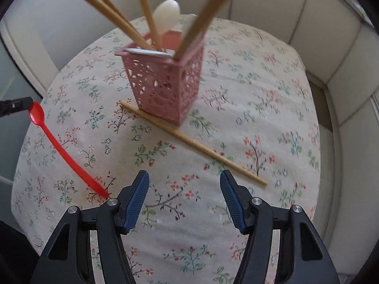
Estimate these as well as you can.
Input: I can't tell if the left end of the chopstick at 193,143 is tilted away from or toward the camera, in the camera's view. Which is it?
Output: Away.
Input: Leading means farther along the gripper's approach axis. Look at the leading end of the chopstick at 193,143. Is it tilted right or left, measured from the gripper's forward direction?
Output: Left.
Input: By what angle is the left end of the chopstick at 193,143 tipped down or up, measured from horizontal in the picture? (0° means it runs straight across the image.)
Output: Up by 30 degrees.
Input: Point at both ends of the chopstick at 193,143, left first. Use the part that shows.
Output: 119,100 and 267,184
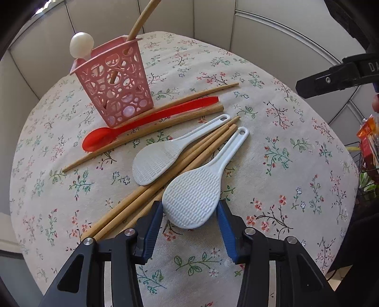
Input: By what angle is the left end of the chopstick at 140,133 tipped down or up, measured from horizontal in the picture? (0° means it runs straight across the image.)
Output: Down by 22 degrees.
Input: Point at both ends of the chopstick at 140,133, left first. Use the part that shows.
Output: 62,171 and 223,107
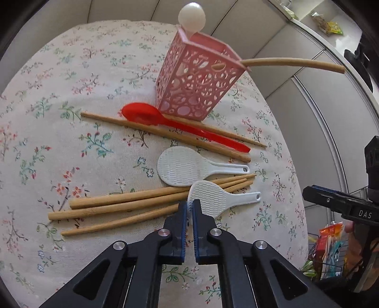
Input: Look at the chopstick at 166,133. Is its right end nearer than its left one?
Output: No.
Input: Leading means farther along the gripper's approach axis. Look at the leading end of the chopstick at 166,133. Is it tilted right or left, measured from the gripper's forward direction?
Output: Right.
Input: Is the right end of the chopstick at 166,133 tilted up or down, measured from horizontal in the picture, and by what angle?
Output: Down by 15 degrees.
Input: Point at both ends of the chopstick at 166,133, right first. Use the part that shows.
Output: 251,159 and 80,113
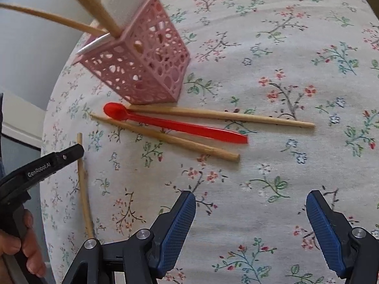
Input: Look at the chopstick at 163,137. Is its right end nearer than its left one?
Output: Yes.
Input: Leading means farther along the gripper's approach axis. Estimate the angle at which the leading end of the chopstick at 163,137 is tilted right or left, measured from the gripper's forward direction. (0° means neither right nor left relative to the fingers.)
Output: Left by 74 degrees.
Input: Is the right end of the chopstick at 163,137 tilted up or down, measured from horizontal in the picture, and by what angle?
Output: Down by 16 degrees.
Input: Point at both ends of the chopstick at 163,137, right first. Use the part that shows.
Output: 239,158 and 89,114
